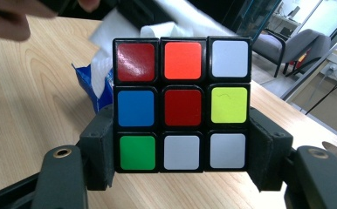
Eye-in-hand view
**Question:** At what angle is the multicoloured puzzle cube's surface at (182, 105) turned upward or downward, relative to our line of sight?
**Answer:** Down by 6°

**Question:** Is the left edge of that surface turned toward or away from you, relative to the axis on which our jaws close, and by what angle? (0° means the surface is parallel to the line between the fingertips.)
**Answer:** 0°

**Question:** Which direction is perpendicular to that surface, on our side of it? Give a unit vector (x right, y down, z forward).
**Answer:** x=0.04, y=0.09, z=-0.99

